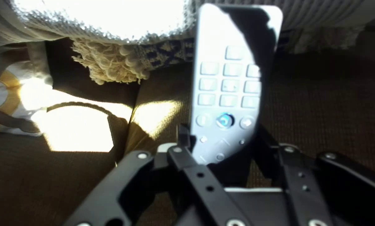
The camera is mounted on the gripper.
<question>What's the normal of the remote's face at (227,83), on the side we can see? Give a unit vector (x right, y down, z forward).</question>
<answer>[0.03, 0.31, -0.95]</answer>
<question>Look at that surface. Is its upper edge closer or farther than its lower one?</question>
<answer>closer</answer>
